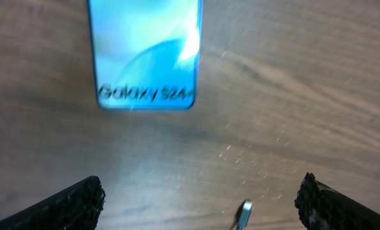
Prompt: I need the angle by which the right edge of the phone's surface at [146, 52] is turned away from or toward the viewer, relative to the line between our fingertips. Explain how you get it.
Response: Normal (right, down, forward): (0.14, 0.32, -0.94)
Line between the fingertips: (1.00, 0.01, -0.07)
Result: 12° away.

